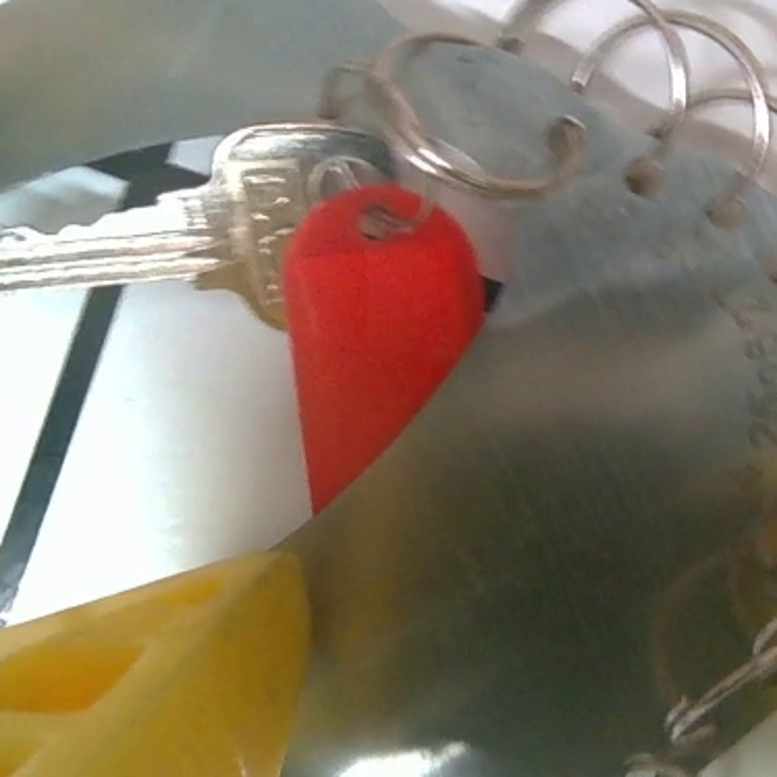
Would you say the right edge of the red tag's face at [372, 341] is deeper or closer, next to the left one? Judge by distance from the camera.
closer
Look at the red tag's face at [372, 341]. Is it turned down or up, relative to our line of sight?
down
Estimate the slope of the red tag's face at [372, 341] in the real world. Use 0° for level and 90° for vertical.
6 deg
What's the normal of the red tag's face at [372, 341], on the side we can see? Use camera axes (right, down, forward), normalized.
(-0.12, 0.22, -0.97)
